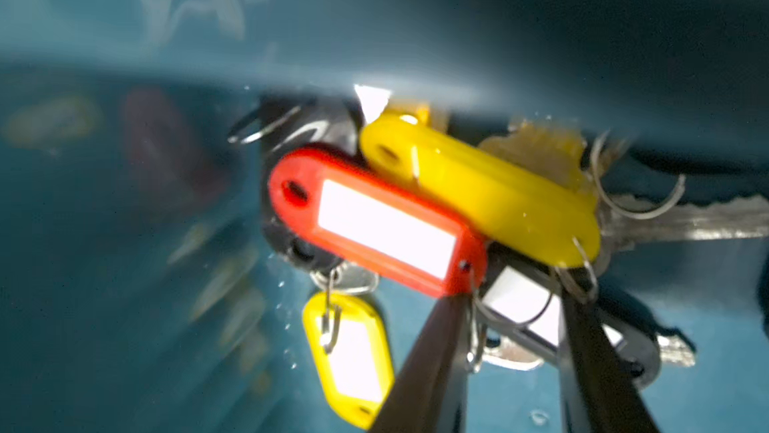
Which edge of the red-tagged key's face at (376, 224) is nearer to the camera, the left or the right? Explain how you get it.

Normal (right, down, forward): x=-0.35, y=0.49, z=-0.80
Result: right

